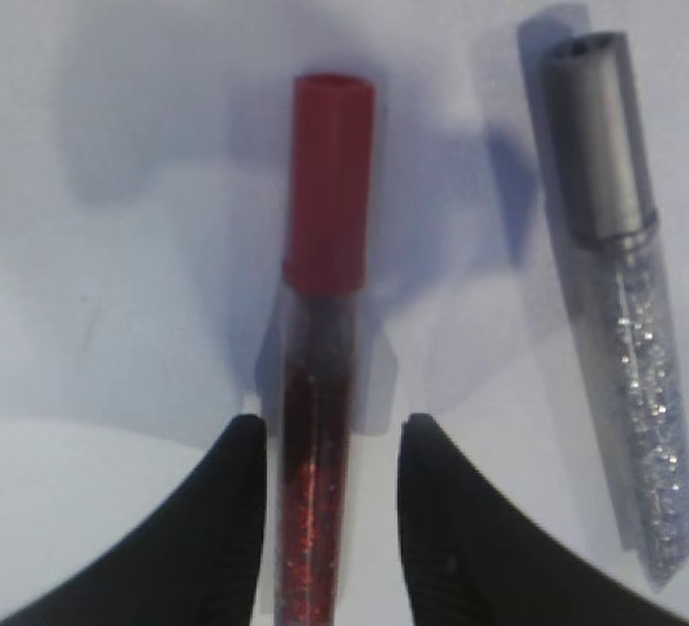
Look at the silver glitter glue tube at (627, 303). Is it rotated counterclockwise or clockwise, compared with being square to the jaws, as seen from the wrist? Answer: counterclockwise
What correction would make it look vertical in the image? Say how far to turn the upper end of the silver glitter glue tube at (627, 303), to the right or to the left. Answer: turn it to the right by 11°
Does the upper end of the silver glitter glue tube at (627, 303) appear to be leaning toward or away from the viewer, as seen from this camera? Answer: toward the viewer
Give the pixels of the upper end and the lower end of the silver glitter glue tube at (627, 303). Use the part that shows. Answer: (576, 38) and (682, 589)
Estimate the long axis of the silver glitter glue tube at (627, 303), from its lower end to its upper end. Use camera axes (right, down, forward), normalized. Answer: x=-0.35, y=-0.79, z=-0.49
